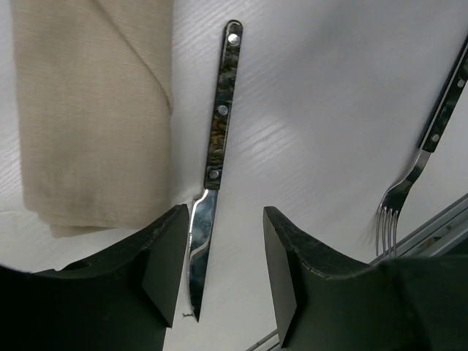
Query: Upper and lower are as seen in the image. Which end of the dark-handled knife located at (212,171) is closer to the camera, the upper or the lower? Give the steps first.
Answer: Ends: upper (236,20); lower (188,319)
Axis, lower to upper (right, down, forward): (0.17, -0.95, -0.24)
Result: the upper end
